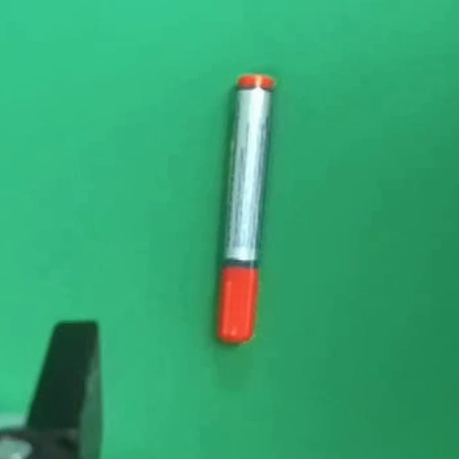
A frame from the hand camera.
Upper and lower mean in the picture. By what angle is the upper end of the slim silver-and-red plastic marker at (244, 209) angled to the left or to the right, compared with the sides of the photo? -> 4 degrees right
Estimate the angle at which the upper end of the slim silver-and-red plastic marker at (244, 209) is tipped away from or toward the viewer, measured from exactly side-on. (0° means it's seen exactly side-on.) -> 4 degrees away
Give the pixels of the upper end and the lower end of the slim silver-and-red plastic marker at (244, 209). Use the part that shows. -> (254, 74) and (235, 344)
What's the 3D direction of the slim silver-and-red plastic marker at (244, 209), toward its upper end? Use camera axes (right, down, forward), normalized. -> (0.07, -1.00, 0.05)
